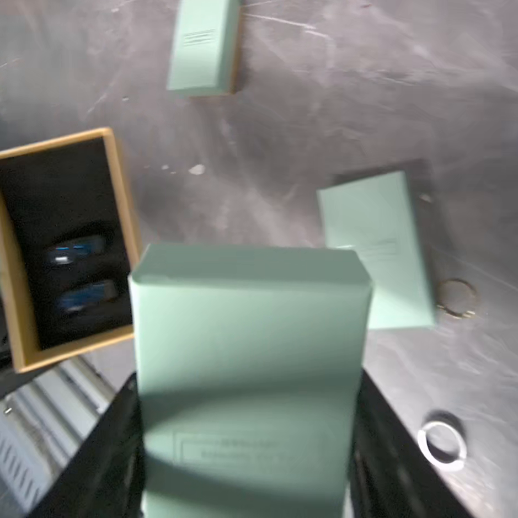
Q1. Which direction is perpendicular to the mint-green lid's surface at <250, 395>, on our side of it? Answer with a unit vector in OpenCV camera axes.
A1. x=0.05, y=0.42, z=-0.91

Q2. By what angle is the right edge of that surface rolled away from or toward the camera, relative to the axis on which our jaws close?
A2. 1° toward

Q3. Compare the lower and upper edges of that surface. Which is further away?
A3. lower

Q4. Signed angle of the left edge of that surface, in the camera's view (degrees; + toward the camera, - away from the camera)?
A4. 1

